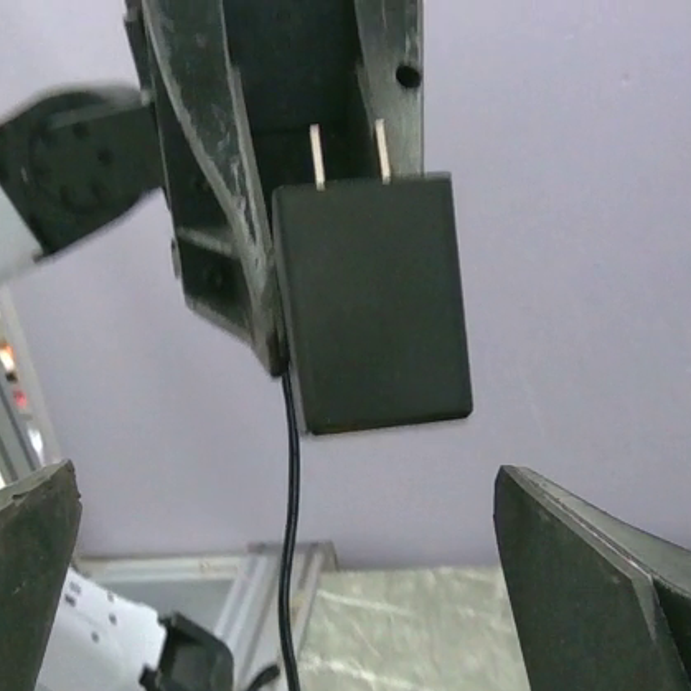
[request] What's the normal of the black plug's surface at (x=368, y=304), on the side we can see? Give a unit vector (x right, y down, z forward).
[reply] (0.04, -0.10, -0.99)
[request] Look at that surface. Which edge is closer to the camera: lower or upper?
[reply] Lower.
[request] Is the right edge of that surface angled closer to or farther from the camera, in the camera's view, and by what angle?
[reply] 4° farther.
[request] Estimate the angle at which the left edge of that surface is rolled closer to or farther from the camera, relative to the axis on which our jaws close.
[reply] 0°.
